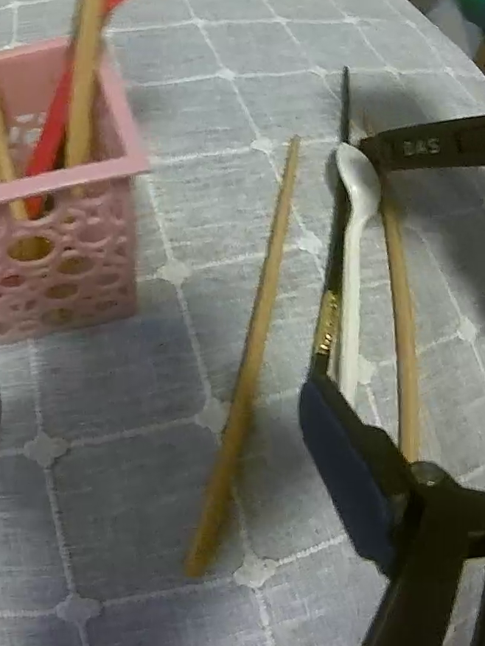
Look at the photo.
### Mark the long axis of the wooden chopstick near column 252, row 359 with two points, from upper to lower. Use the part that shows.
column 292, row 136 and column 191, row 576

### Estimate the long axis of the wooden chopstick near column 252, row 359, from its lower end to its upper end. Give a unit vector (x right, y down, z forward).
(0.20, -0.88, 0.42)

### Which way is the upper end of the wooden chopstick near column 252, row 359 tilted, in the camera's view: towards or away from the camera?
away

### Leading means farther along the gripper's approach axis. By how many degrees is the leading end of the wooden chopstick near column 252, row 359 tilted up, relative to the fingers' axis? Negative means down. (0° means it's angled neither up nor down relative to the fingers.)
45

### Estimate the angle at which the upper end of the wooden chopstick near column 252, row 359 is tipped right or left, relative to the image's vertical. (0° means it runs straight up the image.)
13 degrees right

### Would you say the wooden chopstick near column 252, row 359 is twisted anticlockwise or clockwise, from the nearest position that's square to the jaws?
clockwise

